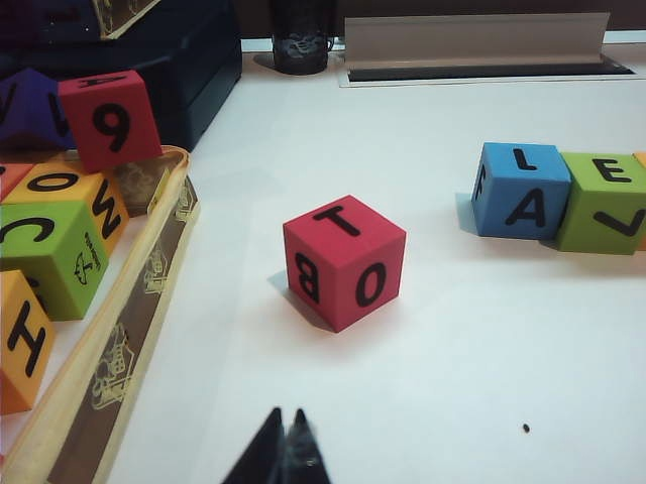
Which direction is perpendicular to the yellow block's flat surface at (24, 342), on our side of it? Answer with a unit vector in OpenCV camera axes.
x=0.99, y=-0.10, z=0.14

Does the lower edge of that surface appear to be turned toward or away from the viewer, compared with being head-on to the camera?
Toward the viewer.

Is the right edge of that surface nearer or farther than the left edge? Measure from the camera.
Farther.

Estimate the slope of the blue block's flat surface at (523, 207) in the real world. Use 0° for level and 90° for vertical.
87 degrees.

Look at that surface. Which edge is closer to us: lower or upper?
The upper edge.

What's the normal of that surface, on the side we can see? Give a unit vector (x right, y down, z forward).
x=-0.16, y=0.65, z=-0.74

